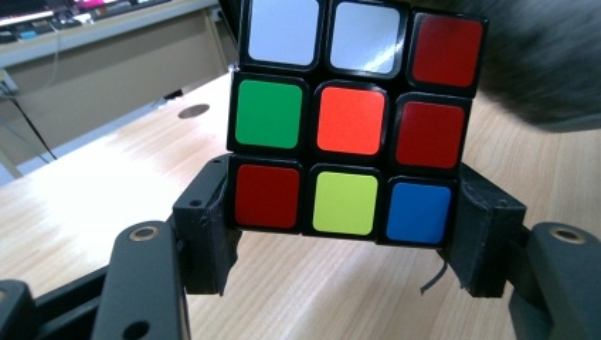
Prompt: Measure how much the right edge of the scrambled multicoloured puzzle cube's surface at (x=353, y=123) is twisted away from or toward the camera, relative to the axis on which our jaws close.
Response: toward by 1°

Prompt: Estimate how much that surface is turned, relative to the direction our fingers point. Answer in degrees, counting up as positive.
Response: 9

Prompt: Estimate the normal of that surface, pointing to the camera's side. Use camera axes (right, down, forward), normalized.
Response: (-0.01, 0.15, -0.99)

